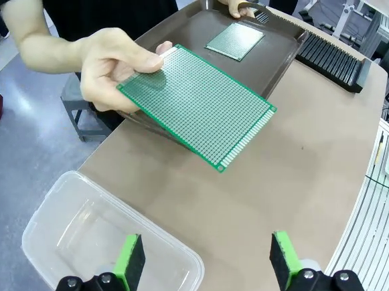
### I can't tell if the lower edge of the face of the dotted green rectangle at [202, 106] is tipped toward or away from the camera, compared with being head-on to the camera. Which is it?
toward

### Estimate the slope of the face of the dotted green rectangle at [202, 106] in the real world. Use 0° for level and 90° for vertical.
3 degrees

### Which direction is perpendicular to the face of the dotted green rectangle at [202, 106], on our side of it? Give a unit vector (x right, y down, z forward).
(-0.02, -0.43, -0.90)

